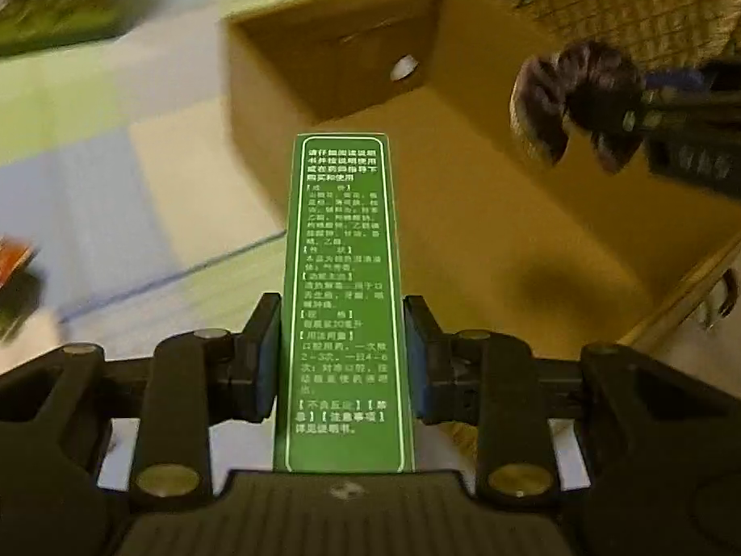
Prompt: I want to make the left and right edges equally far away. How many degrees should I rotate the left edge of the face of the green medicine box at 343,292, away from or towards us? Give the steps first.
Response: Normal (right, down, forward): x=0.04, y=-0.57, z=-0.82
Result: Turn it away from us by 1°.

